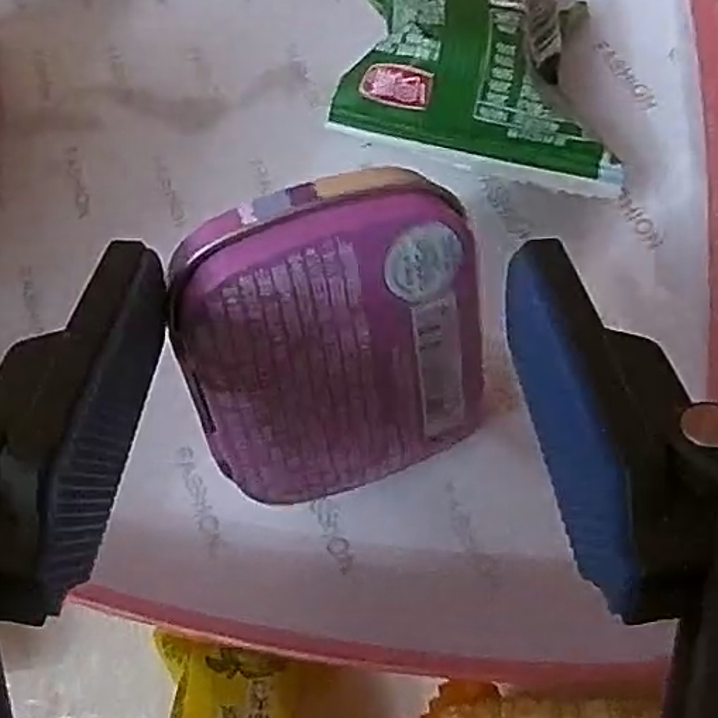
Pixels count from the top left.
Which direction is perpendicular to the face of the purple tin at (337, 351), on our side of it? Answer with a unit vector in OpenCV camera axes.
x=0.22, y=0.64, z=-0.74
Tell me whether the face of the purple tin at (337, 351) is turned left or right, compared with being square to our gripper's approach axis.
Right.
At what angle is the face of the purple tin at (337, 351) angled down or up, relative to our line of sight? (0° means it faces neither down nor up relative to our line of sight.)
Down by 40°.
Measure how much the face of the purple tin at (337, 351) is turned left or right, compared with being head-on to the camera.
Right by 15°.
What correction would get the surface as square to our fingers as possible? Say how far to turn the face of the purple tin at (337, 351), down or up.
Turn it up by 5°.
